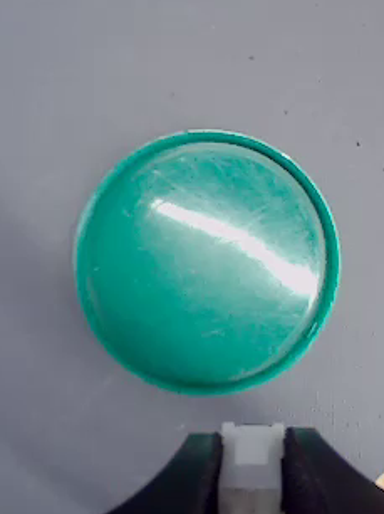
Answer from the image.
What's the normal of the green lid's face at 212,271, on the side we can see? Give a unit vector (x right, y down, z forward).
x=-0.02, y=-0.01, z=-1.00
